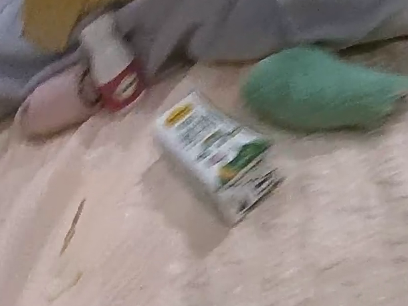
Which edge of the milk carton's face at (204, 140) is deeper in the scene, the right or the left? left
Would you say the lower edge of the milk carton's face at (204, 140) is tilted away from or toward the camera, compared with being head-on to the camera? toward
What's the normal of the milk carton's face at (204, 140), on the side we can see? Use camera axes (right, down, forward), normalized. (-0.43, -0.68, -0.60)
